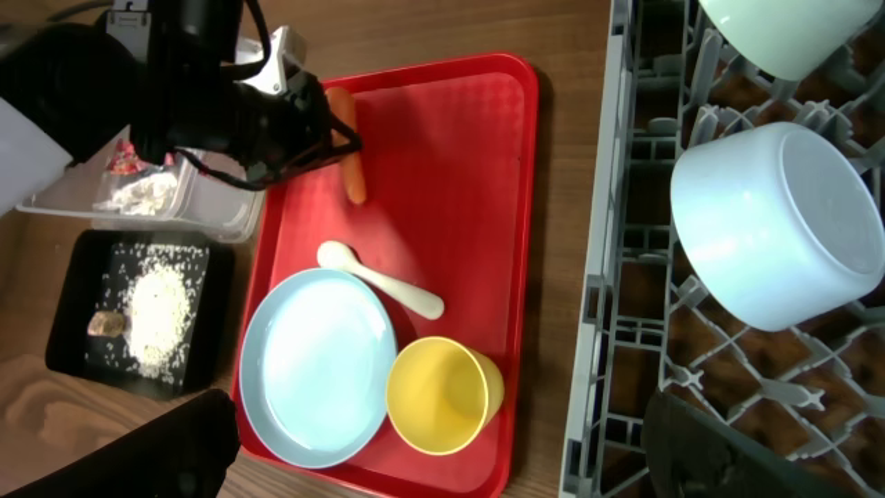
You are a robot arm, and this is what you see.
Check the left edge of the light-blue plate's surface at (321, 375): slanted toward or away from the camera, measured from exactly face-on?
away
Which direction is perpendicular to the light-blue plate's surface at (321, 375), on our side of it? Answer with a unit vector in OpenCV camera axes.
(-0.39, -0.20, -0.90)
